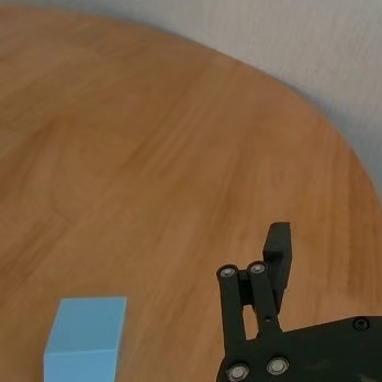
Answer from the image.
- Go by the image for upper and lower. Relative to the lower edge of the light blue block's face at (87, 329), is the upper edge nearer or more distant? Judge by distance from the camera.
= more distant
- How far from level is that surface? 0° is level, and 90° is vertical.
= 1°
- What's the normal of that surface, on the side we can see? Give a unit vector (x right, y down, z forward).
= x=0.11, y=-0.75, z=-0.65
